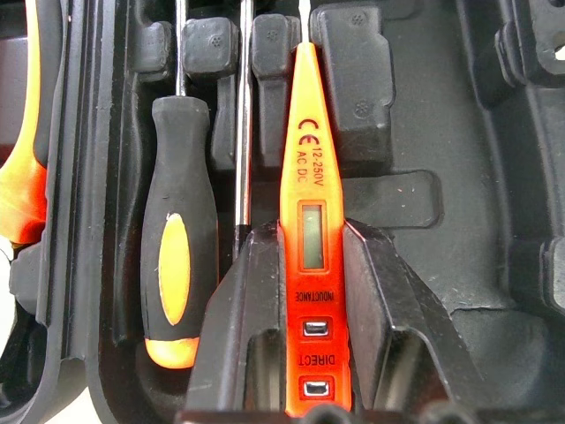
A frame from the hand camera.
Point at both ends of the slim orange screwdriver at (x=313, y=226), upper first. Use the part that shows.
(x=305, y=42) and (x=321, y=416)
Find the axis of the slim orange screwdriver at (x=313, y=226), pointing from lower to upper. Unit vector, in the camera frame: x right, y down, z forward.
(-0.03, -0.99, 0.15)
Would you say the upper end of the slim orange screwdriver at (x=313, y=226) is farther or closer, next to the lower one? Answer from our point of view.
farther
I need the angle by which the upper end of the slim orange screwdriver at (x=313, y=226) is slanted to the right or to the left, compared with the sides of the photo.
to the left by 2°
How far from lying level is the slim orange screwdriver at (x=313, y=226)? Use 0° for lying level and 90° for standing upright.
2°
